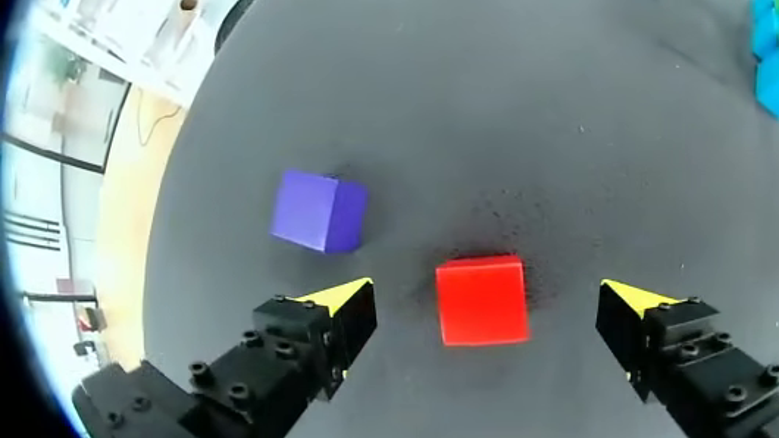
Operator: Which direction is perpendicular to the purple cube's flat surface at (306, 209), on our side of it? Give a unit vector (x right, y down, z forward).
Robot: x=-0.35, y=-0.03, z=-0.94
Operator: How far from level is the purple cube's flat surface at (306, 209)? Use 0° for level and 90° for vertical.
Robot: 0°.
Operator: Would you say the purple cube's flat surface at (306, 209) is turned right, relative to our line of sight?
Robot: No.
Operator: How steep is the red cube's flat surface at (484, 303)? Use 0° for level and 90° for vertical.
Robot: 0°.
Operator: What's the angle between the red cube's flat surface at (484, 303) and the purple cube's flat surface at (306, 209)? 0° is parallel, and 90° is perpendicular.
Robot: 0°.
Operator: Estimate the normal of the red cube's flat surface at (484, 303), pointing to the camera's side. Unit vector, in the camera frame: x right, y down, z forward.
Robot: x=-0.34, y=-0.02, z=-0.94
